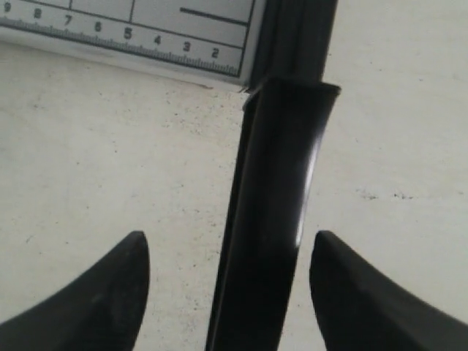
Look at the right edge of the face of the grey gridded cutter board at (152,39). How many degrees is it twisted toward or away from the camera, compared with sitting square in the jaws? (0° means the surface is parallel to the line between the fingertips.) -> away from the camera by 2 deg
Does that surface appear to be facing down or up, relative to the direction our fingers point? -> up
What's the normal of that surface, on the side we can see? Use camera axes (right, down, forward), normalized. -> (0.06, 0.17, -0.98)
